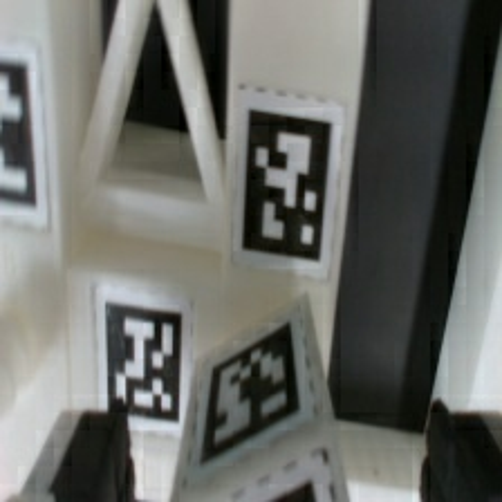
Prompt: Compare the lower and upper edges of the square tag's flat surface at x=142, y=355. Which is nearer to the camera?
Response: The upper edge

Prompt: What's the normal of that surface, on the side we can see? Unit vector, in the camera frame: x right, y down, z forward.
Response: [-0.04, 0.38, -0.92]

